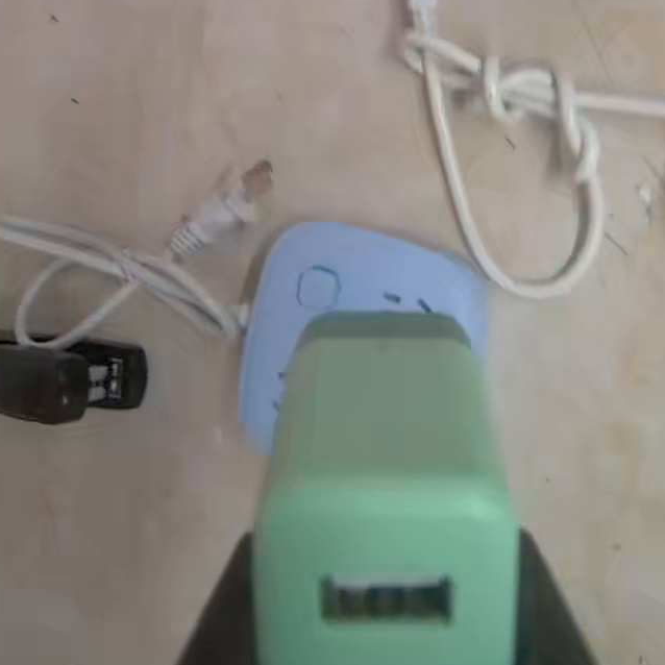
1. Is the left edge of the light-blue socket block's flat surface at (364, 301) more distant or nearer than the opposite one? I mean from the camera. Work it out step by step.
Normal (right, down, forward): [-0.42, 0.09, -0.90]
Result: More distant.
